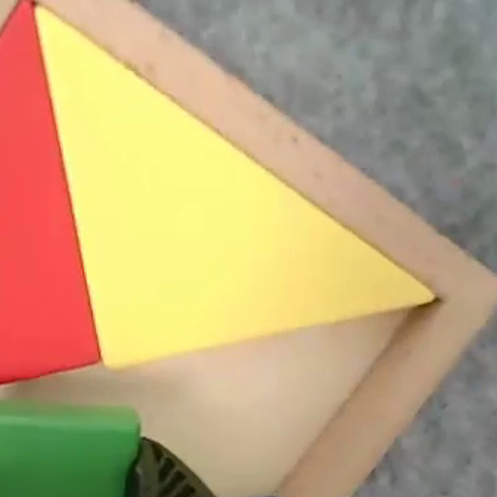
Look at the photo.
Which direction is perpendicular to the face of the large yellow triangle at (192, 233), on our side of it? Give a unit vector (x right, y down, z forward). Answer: x=0.35, y=0.03, z=-0.94
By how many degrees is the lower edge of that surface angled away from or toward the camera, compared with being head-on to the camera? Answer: 0°
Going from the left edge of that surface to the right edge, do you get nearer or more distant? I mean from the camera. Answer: more distant
